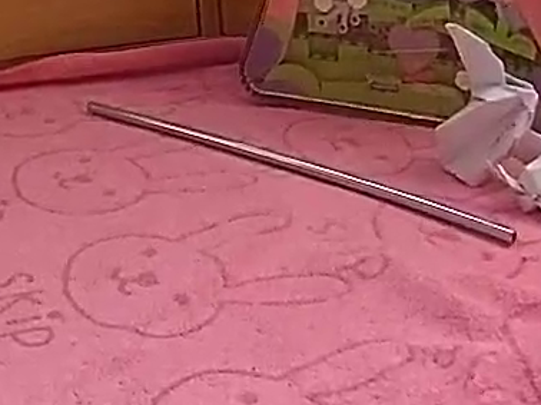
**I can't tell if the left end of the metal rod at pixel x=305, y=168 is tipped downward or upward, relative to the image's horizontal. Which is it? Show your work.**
Ends: left x=86, y=107; right x=518, y=240
Result: upward

